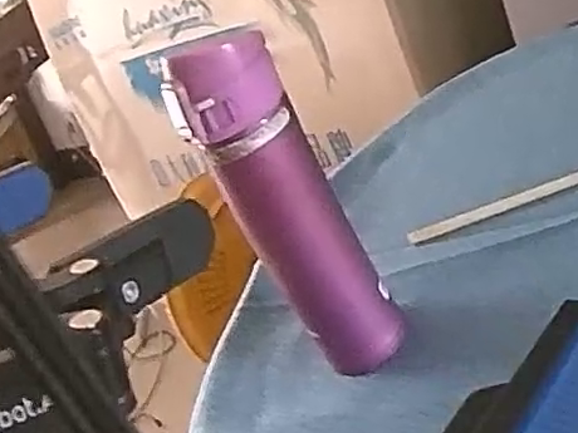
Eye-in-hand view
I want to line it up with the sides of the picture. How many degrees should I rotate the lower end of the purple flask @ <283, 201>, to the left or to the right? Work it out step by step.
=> Ends: lower <382, 363>; upper <203, 29>
Result: turn it left by 28°
